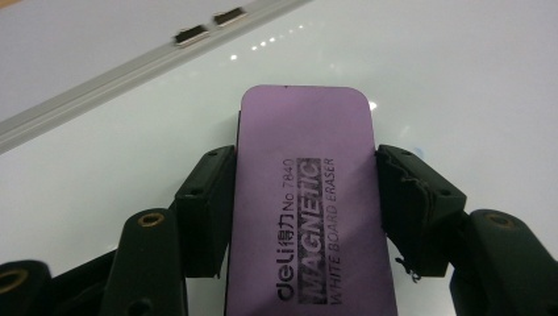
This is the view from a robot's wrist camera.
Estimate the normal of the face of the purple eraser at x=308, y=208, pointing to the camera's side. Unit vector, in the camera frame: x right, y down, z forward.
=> x=0.03, y=-0.42, z=-0.91
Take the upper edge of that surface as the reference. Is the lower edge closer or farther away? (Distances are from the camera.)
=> closer
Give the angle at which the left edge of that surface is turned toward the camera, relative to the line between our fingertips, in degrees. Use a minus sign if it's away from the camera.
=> 2
